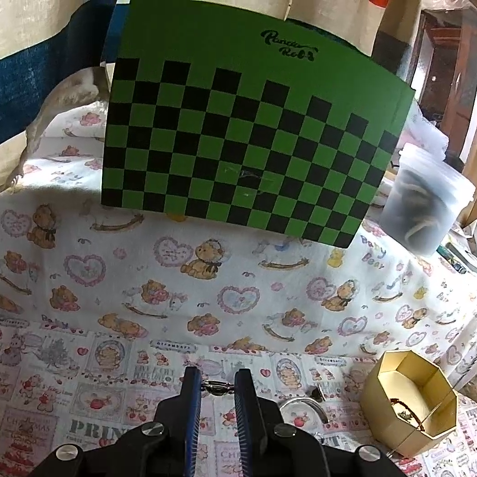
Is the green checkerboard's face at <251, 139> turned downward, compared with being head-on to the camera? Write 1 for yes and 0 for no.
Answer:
1
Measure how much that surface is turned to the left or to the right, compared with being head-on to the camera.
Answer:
Right by 10 degrees
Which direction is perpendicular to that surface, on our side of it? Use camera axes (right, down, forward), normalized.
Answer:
[0.12, 0.52, -0.85]
